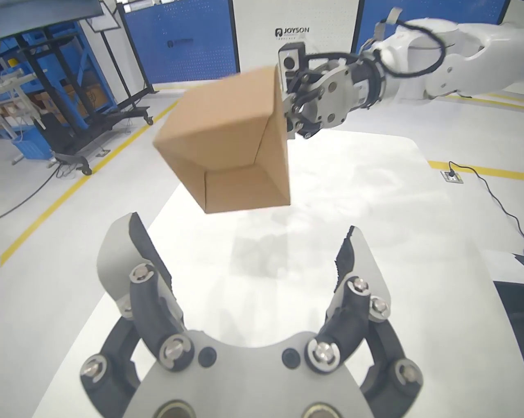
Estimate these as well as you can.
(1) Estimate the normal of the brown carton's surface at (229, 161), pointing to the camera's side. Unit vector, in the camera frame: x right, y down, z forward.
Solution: (-0.05, 0.81, -0.58)
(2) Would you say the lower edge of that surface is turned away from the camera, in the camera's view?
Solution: yes
